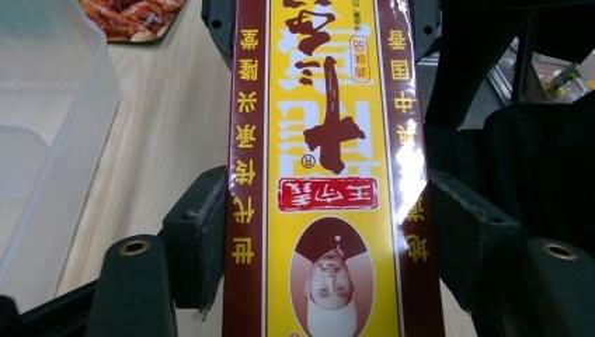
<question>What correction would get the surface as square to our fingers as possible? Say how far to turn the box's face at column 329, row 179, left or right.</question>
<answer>Turn it 1 degree left.</answer>
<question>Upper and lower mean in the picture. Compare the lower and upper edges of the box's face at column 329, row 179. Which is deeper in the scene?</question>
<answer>Upper.</answer>
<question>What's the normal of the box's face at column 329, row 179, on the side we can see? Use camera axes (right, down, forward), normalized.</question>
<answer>[0.02, -0.25, -0.97]</answer>
